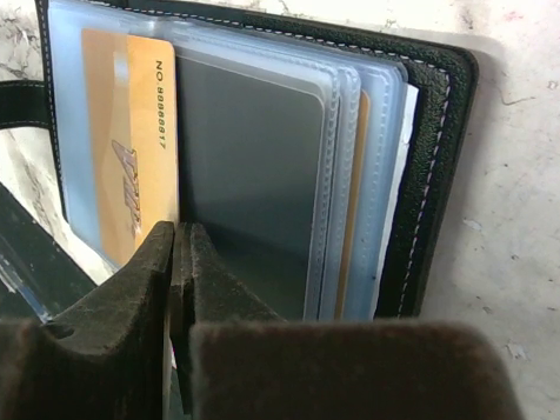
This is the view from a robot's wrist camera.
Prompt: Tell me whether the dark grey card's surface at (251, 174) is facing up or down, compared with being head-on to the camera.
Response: down

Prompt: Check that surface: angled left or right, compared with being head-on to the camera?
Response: left

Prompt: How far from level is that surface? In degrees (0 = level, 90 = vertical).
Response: 1 degree

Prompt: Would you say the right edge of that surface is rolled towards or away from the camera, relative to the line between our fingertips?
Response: towards

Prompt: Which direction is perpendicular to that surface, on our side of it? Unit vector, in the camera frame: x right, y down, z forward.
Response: (-0.61, 0.33, -0.72)

